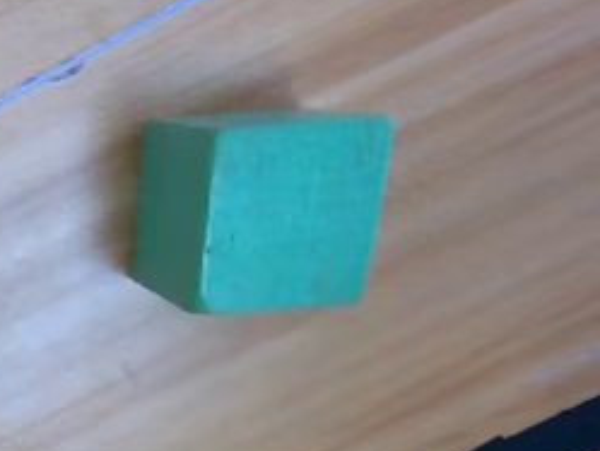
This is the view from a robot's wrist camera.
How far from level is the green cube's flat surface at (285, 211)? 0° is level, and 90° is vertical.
1°

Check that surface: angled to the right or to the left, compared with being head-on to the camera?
Right

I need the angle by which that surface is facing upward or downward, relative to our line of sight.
11° down

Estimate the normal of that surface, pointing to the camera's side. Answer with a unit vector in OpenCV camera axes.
x=0.46, y=0.18, z=-0.87

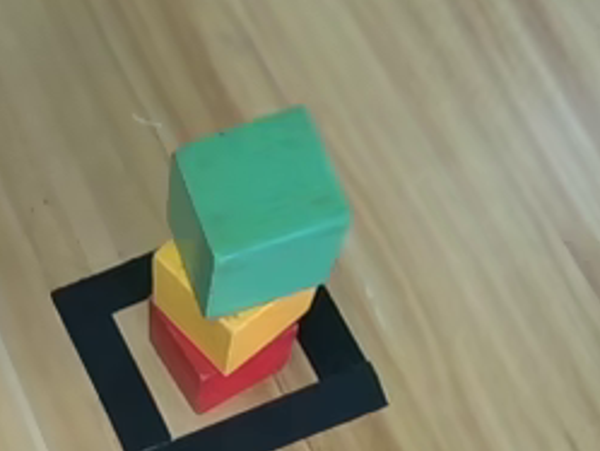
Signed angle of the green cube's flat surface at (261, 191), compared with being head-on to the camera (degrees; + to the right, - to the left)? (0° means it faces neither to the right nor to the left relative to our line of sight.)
4

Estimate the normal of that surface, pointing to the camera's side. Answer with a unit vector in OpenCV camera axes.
x=0.10, y=-0.49, z=-0.87

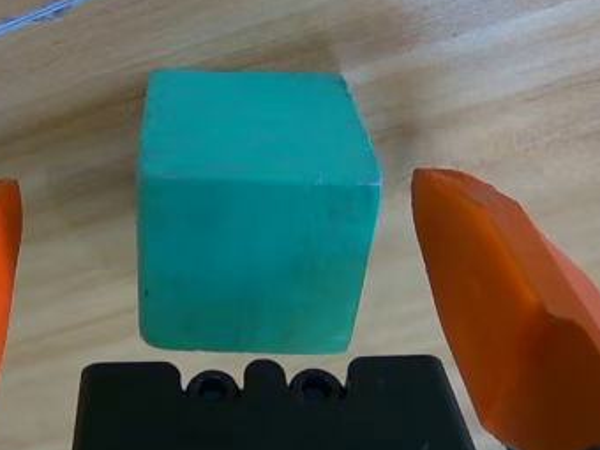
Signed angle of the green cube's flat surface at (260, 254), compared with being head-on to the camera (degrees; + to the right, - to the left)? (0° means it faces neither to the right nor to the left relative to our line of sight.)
4

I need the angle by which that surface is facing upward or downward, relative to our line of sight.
39° down

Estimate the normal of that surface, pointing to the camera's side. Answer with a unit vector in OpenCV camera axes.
x=0.11, y=0.59, z=-0.80

